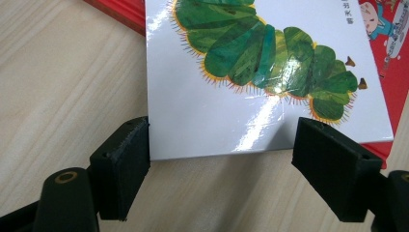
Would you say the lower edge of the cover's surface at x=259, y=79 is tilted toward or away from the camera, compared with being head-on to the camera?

toward

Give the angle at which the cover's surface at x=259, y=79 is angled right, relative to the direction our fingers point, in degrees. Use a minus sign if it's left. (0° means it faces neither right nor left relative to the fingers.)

3

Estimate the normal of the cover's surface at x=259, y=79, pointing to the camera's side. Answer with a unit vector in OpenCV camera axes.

[0.05, -0.18, -0.98]

